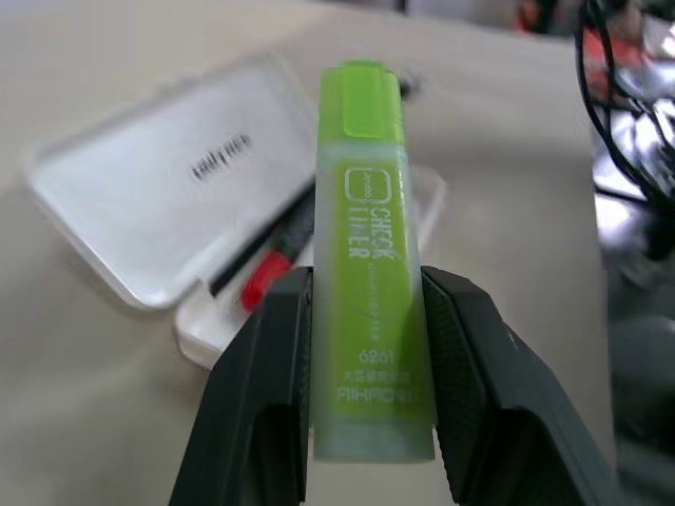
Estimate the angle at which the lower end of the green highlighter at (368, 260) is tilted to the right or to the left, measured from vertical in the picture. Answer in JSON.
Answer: {"direction": "right", "degrees": 2}
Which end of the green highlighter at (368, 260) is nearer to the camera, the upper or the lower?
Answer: Lower
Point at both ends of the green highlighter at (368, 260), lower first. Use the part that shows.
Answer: (375, 461) and (362, 61)
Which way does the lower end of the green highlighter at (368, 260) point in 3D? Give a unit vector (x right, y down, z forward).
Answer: (-0.01, 0.86, -0.51)
